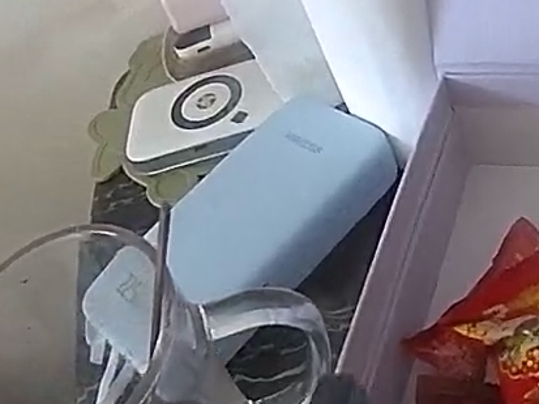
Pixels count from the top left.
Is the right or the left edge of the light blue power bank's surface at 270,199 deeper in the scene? the left edge
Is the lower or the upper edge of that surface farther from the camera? the upper edge
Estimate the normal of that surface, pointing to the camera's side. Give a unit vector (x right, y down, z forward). [-0.34, -0.63, -0.69]
